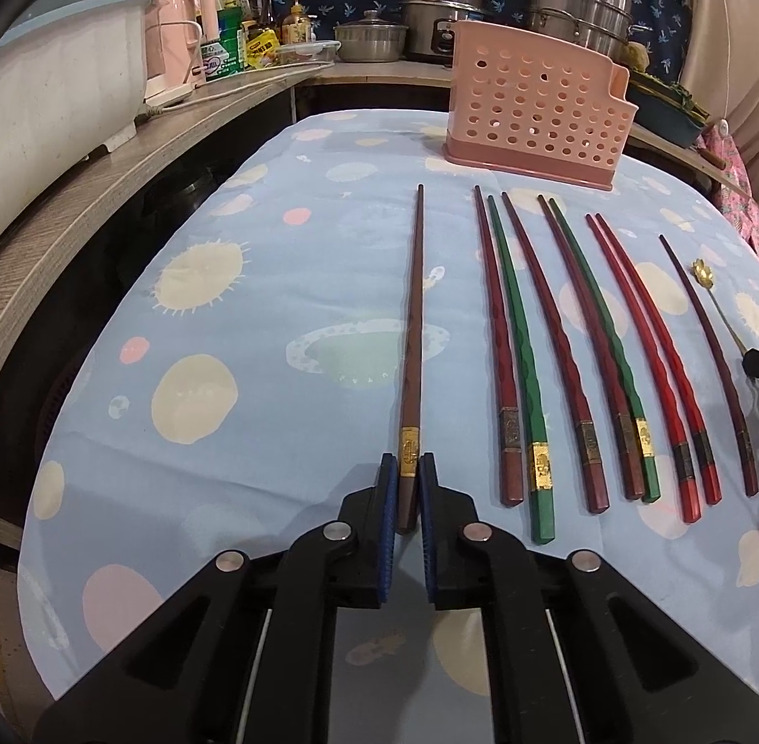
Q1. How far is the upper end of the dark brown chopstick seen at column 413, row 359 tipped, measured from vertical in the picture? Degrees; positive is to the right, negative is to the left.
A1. 2

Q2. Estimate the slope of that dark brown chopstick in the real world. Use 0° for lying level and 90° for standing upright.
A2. 0 degrees

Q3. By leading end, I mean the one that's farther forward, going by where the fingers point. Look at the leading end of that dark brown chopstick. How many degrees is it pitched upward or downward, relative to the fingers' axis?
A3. 40 degrees upward

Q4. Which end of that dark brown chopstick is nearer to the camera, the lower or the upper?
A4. the lower end

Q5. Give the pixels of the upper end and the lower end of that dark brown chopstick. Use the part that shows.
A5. column 420, row 184 and column 405, row 533

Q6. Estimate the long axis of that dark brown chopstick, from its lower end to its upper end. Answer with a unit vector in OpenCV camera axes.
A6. x=0.09, y=-0.82, z=0.56

